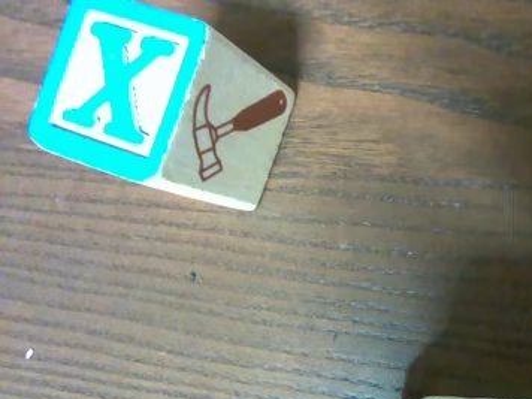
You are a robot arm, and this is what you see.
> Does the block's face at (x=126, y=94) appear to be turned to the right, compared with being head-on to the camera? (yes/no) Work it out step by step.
Normal (right, down, forward): [-0.51, -0.17, -0.84]
Result: No.
